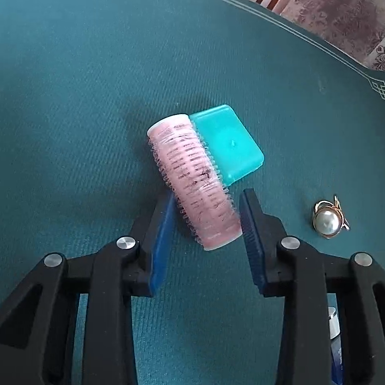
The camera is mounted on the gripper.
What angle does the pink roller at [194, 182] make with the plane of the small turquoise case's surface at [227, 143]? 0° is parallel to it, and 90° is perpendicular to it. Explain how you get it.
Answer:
Ends: lower [225, 244]; upper [164, 118]
Axis, upper to lower (right, down, forward): x=0.43, y=0.90, z=-0.06
Other normal: x=0.35, y=-0.29, z=-0.89
Result: 4 degrees
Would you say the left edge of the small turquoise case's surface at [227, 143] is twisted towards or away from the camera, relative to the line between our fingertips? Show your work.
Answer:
Normal (right, down, forward): x=0.35, y=-0.29, z=-0.89
Line between the fingertips: x=1.00, y=0.01, z=-0.04
Result: Towards the camera
